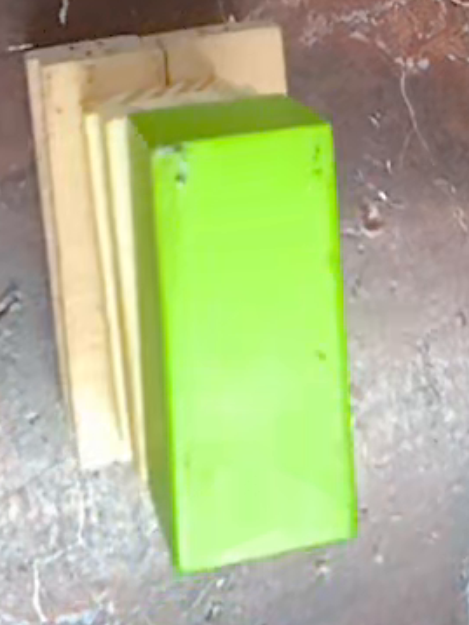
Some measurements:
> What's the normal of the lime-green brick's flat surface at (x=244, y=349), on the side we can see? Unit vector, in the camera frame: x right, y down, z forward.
[0.22, 0.29, -0.93]
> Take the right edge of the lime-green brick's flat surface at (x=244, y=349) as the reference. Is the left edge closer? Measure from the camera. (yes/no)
yes
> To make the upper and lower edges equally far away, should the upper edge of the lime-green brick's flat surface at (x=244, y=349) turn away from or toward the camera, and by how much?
turn it 19 degrees away from the camera
